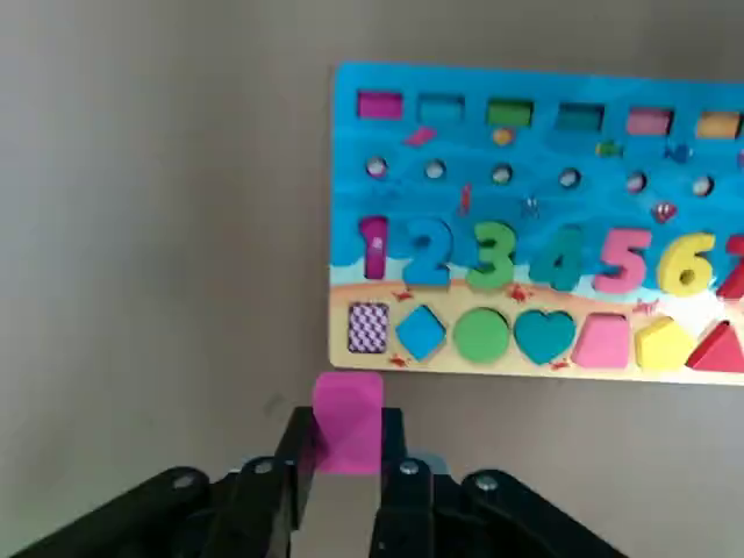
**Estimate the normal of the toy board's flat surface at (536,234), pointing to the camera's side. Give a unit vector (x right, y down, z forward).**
[-0.02, 0.26, -0.97]

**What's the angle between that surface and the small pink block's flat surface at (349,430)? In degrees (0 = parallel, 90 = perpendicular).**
7°

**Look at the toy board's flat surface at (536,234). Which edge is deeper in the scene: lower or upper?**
Lower

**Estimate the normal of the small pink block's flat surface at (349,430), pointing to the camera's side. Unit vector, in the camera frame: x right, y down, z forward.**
[-0.01, 0.14, -0.99]

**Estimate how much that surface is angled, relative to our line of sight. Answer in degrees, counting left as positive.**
4

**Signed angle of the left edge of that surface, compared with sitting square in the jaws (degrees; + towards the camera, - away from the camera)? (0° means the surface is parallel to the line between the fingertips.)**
1

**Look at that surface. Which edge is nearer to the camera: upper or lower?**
Upper

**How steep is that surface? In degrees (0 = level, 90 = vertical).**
8°

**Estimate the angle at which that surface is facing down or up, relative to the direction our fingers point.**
2° down

